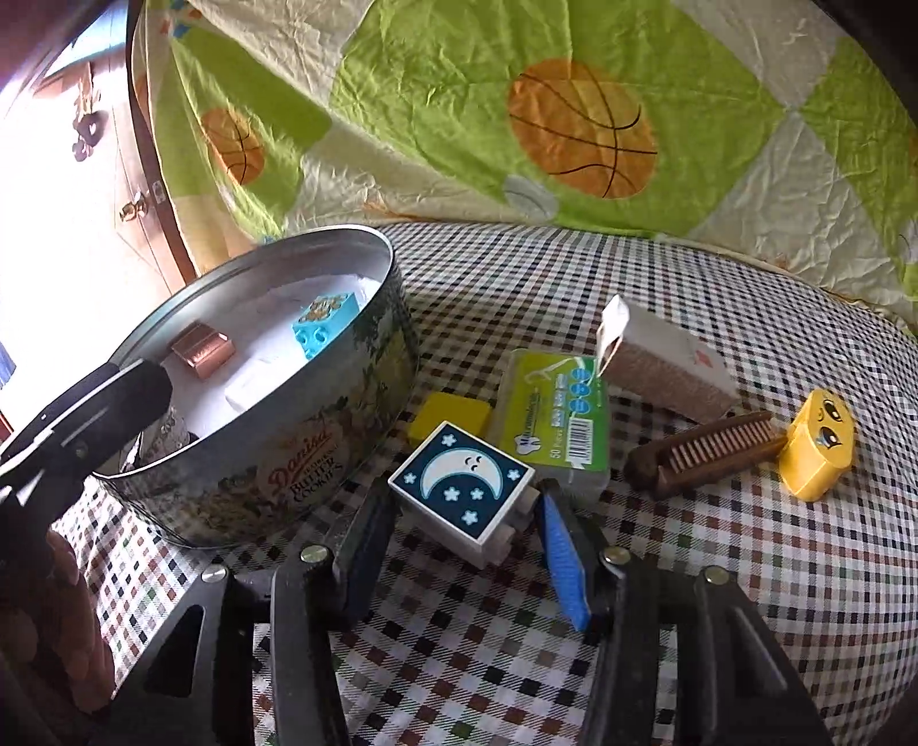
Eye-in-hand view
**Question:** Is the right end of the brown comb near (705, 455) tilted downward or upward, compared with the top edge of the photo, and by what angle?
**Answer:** 19° up

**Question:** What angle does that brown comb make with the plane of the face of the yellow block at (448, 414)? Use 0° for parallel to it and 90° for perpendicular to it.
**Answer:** 0°

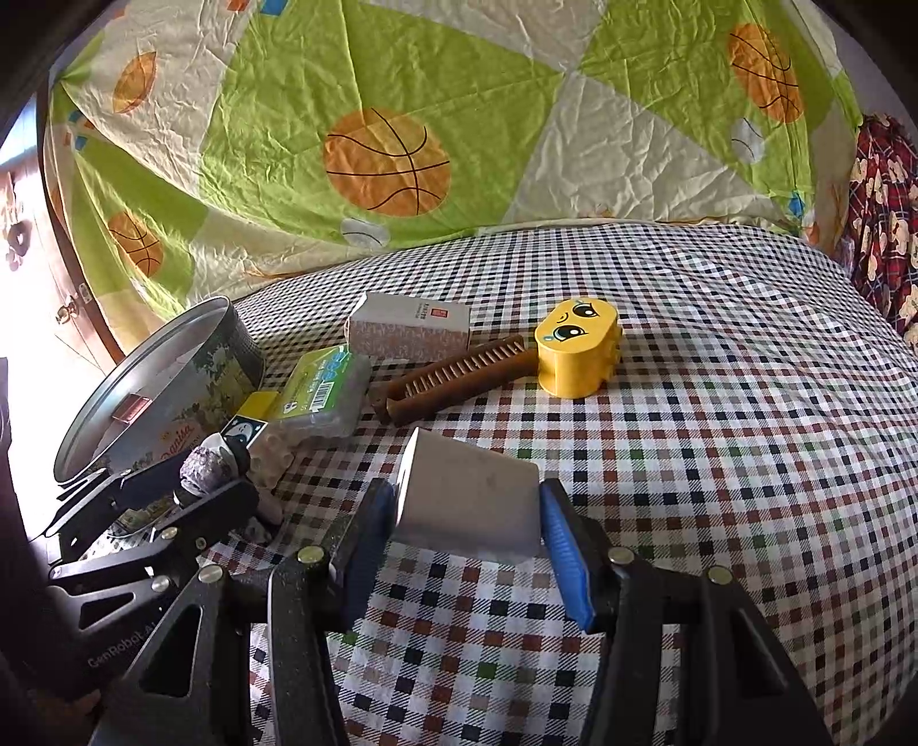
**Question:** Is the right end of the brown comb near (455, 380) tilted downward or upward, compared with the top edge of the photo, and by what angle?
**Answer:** 23° up

